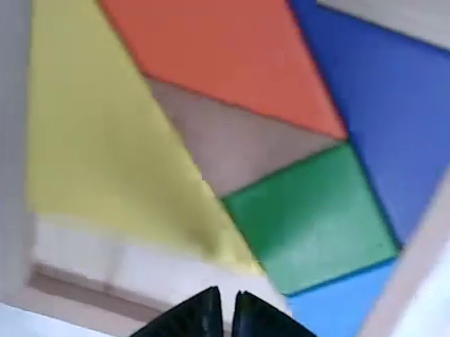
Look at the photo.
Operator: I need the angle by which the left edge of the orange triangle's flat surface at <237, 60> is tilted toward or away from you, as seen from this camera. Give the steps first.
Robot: Normal (right, down, forward): x=-0.15, y=0.39, z=-0.91
Result: 7° away from me.
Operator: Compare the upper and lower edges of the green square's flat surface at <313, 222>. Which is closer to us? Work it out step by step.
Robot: Normal (right, down, forward): x=-0.14, y=0.35, z=-0.92
Result: The upper edge.
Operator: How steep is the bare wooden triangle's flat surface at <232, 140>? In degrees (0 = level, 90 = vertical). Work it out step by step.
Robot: Normal (right, down, forward): x=-0.13, y=0.35, z=-0.93
Up: x=-0.14, y=0.33, z=-0.93
Result: 1°.
